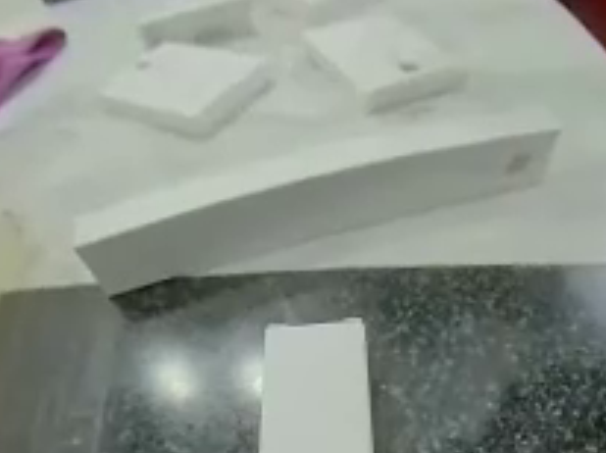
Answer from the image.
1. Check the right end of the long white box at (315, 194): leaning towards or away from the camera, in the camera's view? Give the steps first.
Ends: right (559, 142); left (82, 266)
Axis, left to right (right, down, forward): (0.96, -0.26, 0.13)
Result: away
